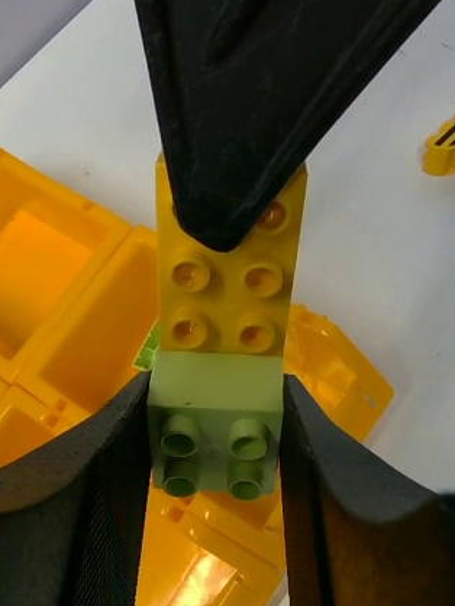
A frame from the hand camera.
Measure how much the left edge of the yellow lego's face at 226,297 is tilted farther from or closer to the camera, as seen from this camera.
2 degrees farther from the camera.

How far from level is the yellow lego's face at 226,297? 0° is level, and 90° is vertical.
55 degrees.

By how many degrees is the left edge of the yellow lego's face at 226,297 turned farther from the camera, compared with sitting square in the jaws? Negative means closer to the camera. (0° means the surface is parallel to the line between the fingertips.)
0

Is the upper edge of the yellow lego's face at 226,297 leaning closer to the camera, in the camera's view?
Yes.

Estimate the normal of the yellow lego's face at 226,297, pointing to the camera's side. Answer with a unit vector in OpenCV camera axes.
[-0.04, 0.51, -0.86]

